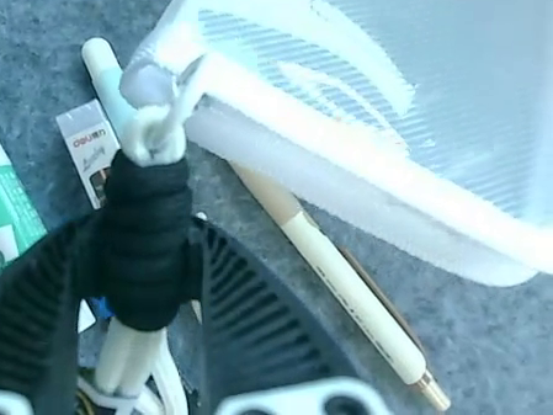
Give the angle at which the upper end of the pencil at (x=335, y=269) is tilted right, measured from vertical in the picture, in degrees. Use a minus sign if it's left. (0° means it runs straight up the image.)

-40

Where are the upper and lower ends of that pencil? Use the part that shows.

(x=241, y=156) and (x=449, y=407)

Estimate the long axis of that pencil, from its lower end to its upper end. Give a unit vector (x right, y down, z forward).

x=-0.63, y=-0.77, z=-0.06

